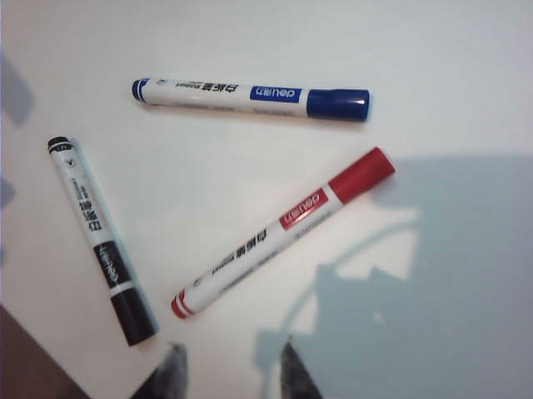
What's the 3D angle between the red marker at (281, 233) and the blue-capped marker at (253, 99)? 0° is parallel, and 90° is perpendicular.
45 deg
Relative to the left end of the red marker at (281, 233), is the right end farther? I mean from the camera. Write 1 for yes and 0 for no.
0
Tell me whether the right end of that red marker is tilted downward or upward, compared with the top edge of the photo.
up
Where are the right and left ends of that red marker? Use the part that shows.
(386, 158) and (173, 311)
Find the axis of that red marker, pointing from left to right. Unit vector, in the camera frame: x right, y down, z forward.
(0.77, -0.58, -0.25)
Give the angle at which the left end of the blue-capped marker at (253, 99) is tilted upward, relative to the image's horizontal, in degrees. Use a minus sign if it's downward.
5
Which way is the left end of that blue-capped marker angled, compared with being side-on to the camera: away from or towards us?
away
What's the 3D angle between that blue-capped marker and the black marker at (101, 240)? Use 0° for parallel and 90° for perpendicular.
50 deg
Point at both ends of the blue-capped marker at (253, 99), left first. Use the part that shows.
(132, 89) and (368, 108)
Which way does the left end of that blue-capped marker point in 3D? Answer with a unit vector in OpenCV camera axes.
(-0.92, -0.16, 0.35)
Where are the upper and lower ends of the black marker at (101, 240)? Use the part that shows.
(58, 136) and (143, 339)
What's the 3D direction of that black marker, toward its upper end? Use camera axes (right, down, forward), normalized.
(-0.46, -0.86, 0.22)
